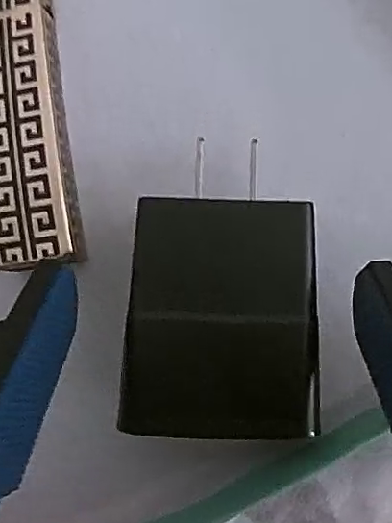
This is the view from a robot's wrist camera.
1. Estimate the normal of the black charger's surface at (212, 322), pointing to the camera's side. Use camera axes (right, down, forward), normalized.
[-0.07, -0.09, -0.99]
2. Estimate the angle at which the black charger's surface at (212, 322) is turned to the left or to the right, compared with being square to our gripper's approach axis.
left by 3 degrees
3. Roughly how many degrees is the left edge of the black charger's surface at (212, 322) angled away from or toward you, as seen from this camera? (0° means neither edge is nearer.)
away by 2 degrees
